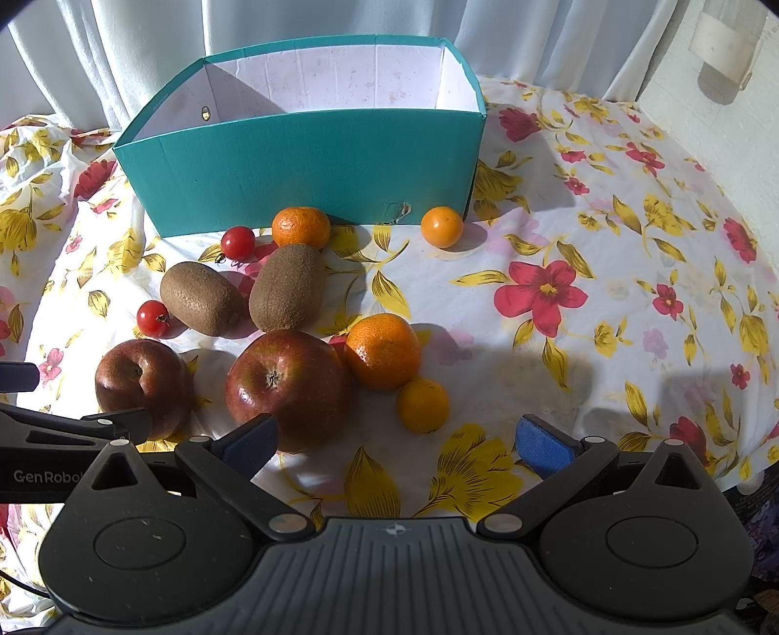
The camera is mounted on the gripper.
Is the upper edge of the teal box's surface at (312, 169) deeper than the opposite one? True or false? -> false
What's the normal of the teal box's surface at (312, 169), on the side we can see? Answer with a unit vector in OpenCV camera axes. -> [0.02, 0.86, -0.51]
